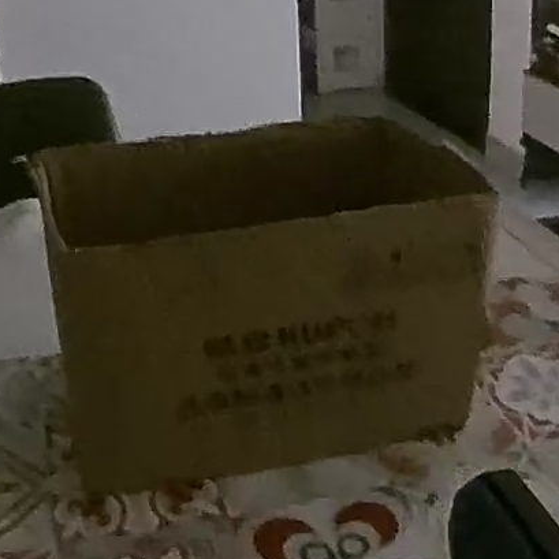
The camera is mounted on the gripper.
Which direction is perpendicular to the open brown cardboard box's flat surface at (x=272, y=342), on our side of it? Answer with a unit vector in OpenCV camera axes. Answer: [0.29, 0.46, -0.84]
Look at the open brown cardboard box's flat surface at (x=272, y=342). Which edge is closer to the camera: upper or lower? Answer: upper
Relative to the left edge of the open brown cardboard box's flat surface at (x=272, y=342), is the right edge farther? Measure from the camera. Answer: yes
